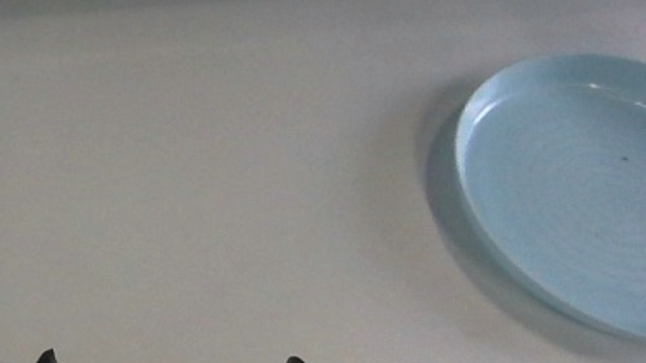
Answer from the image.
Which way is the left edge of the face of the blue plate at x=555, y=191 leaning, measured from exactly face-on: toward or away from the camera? toward the camera
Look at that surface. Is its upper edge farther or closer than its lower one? farther
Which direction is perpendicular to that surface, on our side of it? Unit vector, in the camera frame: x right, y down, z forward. [0.25, -0.54, -0.80]
